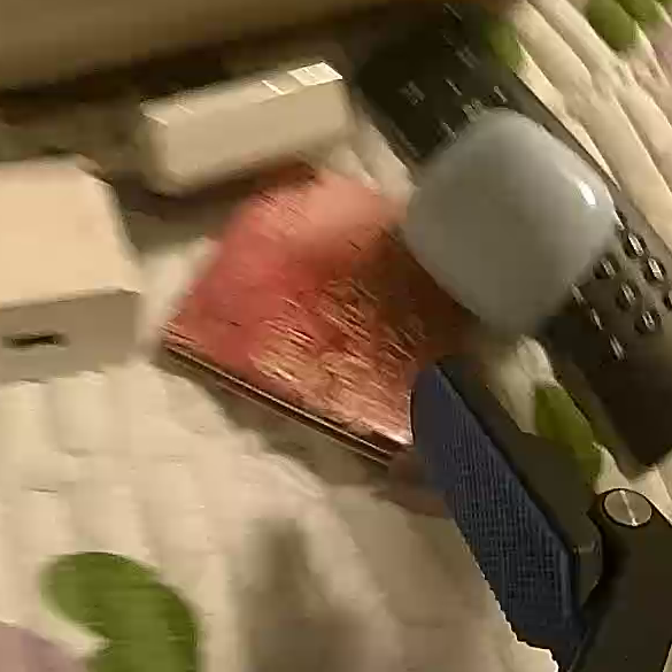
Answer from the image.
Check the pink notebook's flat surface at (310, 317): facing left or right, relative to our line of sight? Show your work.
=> Normal (right, down, forward): (0.20, -0.45, -0.87)
Result: Right
